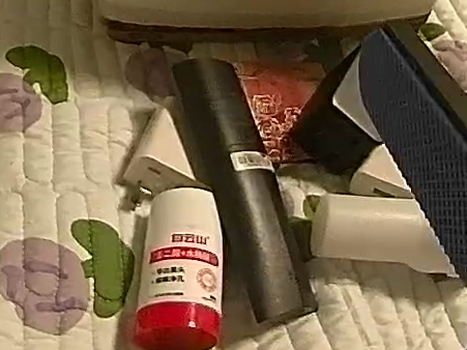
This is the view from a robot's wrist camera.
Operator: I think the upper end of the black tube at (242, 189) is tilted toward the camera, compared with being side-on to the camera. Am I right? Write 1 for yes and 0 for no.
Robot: 0
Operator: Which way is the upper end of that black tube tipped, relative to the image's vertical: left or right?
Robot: Left.
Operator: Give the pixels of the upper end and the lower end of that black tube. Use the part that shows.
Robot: (194, 55) and (288, 322)
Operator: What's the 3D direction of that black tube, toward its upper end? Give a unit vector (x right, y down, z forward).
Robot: [-0.31, -0.88, 0.35]
